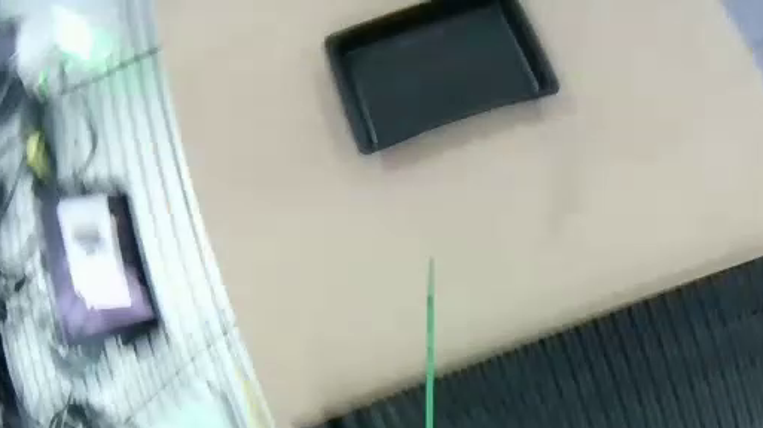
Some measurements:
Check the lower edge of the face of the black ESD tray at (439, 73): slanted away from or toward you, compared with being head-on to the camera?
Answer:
Toward
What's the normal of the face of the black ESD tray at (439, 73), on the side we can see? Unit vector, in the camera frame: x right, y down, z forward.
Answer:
x=-0.23, y=-0.21, z=-0.95
